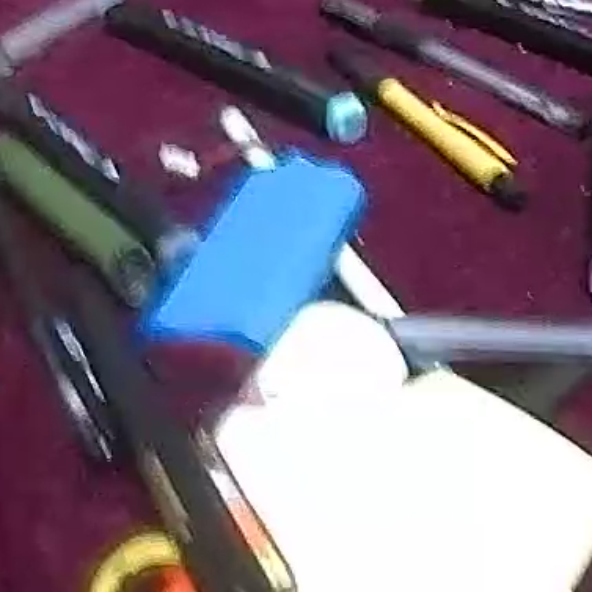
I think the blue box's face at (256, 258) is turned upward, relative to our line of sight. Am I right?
yes
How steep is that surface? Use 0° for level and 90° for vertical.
4°
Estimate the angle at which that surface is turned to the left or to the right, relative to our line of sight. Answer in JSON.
{"direction": "left", "degrees": 7}
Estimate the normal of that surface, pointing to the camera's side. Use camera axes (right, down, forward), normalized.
(-0.04, -0.77, -0.63)
